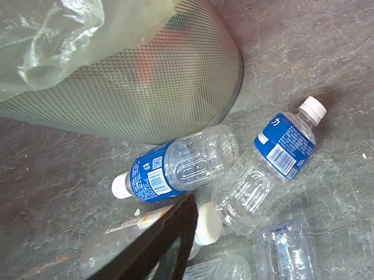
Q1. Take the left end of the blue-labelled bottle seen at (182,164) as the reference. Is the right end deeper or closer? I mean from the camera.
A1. closer

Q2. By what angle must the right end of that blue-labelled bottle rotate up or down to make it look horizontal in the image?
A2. turn it 24° down

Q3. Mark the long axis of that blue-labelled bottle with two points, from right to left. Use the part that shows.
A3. (235,140) and (113,195)

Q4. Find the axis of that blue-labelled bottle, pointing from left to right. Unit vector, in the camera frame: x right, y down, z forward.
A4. [0.83, -0.34, -0.43]

